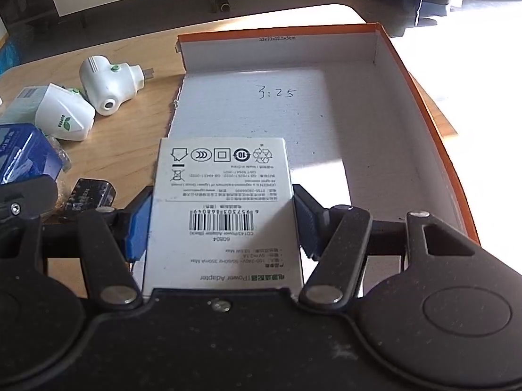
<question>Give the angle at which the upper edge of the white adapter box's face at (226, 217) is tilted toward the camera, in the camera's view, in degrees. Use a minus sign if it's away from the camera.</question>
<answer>-27</answer>
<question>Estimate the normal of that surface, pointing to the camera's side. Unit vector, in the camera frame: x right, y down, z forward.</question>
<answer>x=0.09, y=-0.51, z=-0.86</answer>
